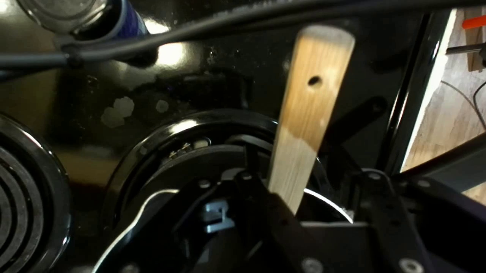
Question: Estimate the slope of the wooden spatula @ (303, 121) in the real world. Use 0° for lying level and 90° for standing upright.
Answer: 22°

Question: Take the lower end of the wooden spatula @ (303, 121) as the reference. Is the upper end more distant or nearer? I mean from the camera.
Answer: nearer

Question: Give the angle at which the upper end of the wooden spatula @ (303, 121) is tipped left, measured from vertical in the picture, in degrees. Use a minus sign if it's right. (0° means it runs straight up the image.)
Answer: -14

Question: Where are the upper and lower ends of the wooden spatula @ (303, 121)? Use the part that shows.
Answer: (327, 26) and (281, 209)

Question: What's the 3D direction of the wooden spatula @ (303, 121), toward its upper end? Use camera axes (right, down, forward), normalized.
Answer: (0.12, -0.86, -0.50)

